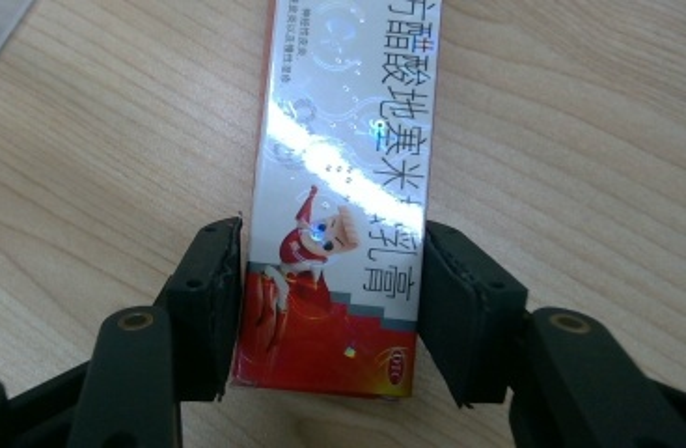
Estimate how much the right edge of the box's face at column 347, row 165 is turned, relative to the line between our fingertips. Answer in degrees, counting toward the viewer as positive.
2
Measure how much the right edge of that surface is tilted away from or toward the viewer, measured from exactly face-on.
away by 6 degrees
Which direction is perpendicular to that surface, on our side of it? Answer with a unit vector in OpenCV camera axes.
(0.09, -0.01, -1.00)
